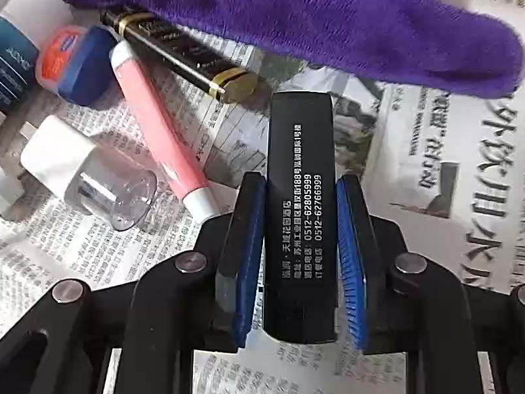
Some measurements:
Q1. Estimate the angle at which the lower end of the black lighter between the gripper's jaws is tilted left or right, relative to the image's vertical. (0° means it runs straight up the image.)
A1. 0 degrees

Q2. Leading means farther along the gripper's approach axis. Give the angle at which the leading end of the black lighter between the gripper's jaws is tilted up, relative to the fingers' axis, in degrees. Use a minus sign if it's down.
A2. 39

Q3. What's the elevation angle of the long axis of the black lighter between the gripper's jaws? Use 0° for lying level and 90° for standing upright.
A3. 5 degrees

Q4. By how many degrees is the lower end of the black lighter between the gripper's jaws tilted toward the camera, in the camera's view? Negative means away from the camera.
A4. 19

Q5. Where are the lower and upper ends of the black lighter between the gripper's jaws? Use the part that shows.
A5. (301,344) and (301,90)

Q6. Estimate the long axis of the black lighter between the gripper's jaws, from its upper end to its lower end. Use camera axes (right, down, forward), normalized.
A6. [-0.04, 0.94, -0.34]

